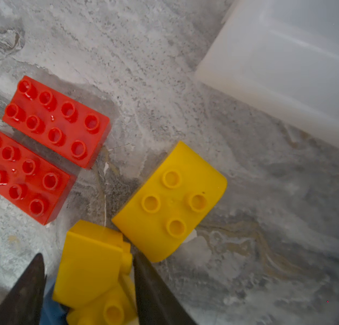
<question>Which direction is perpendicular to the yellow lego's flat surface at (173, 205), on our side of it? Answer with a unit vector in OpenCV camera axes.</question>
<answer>x=0.25, y=-0.11, z=-0.96</answer>
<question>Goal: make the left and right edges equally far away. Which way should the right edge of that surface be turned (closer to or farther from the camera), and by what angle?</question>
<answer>Turn it closer to the camera by 15°.</answer>
